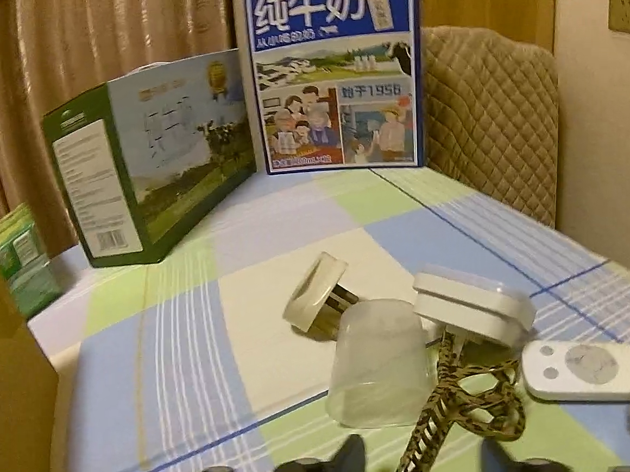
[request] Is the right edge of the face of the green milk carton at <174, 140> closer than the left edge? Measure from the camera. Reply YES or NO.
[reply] NO
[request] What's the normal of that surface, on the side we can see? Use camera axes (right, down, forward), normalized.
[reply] [0.94, -0.02, -0.33]
